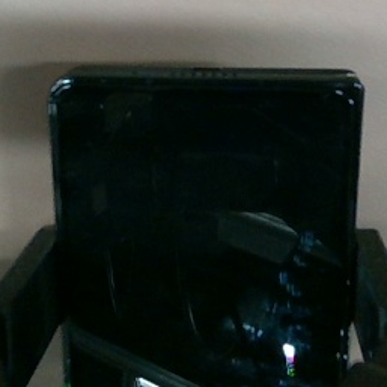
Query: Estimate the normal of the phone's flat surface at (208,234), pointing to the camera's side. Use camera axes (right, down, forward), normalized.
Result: (-0.09, 0.44, -0.89)
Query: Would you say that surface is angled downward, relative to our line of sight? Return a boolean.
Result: true
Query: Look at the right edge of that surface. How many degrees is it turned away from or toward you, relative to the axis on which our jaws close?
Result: 0°
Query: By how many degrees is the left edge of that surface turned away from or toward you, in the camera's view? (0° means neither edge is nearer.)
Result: away from me by 4°
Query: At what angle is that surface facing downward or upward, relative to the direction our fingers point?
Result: downward by 6°
